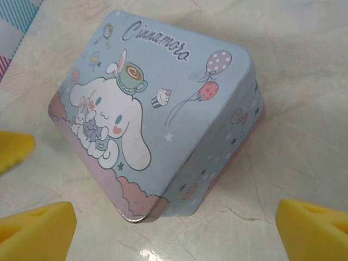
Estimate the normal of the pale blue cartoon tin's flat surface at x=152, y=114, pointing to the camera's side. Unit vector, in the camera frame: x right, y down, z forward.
[-0.50, -0.29, -0.82]

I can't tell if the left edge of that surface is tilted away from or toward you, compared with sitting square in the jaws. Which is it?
away

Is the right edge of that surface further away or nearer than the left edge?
nearer

